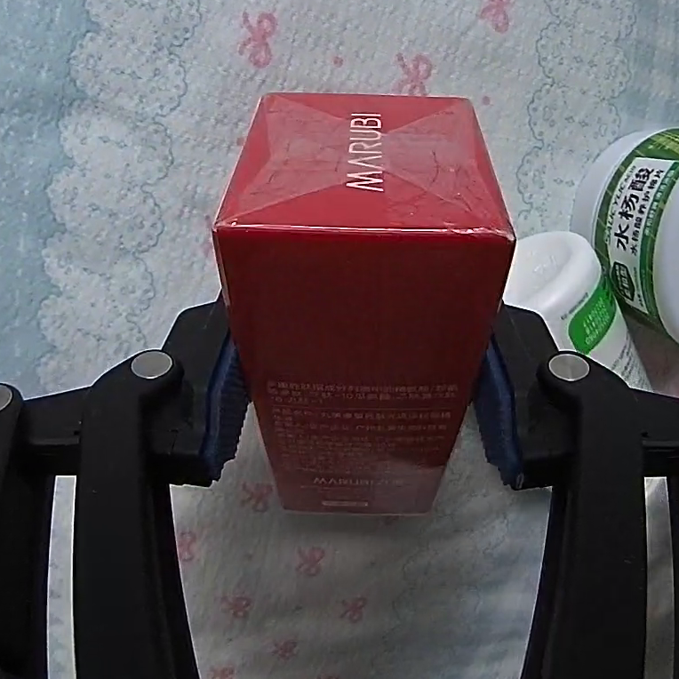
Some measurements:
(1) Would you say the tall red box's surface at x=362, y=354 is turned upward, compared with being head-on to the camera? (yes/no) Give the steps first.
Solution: Normal (right, down, forward): [-0.04, 0.76, -0.64]
Result: No.
